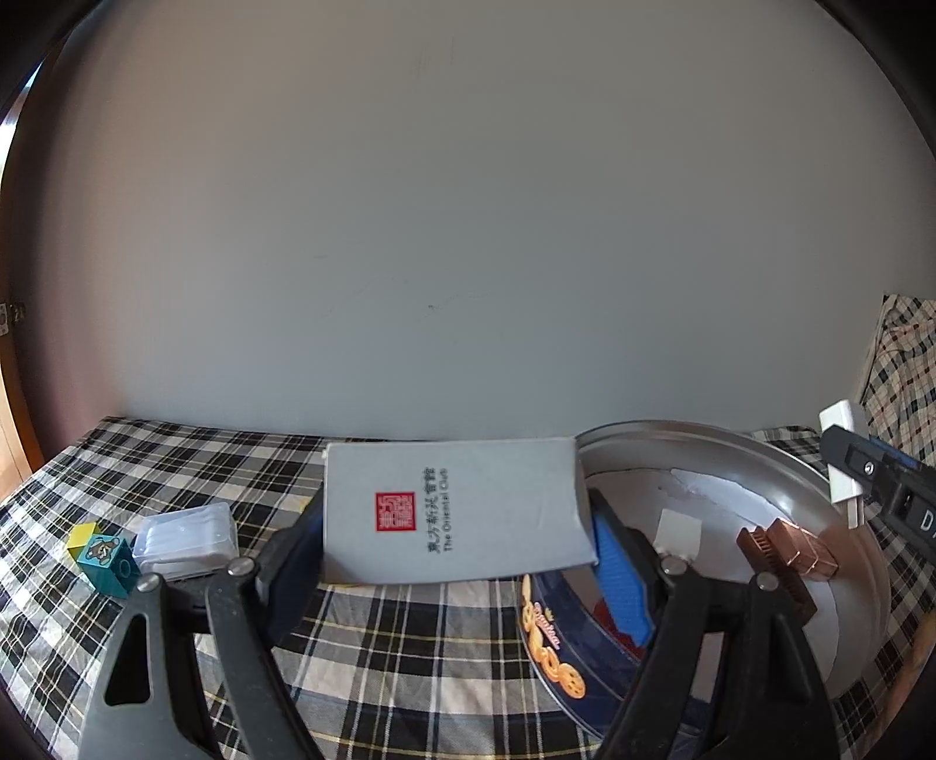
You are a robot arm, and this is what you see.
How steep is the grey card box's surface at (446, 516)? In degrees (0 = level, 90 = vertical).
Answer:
41 degrees
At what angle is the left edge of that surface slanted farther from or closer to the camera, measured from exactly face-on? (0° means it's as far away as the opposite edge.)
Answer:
closer to the camera by 3 degrees
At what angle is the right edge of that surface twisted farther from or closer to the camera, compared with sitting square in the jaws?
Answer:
farther from the camera by 4 degrees
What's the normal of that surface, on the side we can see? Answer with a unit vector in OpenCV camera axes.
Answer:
[0.11, -0.50, -0.86]
